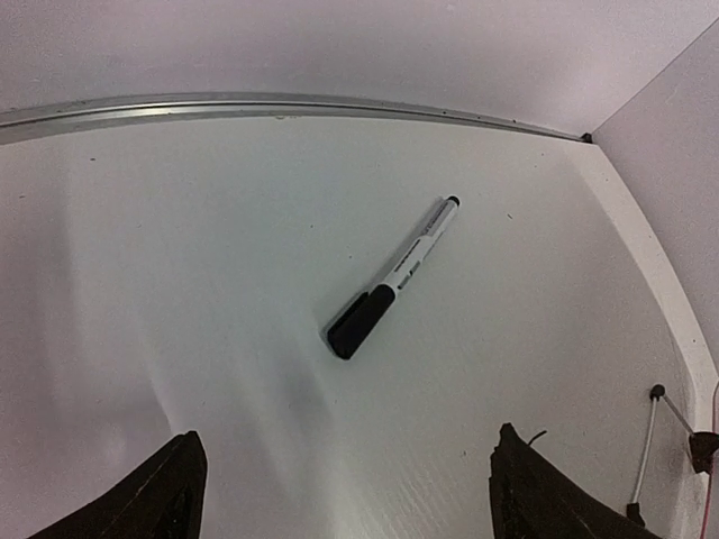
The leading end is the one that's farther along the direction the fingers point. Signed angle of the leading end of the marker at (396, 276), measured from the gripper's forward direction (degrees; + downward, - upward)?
-14
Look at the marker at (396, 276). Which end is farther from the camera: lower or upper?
Upper
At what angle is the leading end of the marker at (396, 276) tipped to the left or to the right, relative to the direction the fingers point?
33 degrees right
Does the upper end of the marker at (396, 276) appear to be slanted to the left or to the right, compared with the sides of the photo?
Right
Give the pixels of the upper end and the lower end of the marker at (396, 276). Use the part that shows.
(458, 198) and (333, 352)
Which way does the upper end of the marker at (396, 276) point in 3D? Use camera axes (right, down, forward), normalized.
[0.52, -0.54, 0.65]
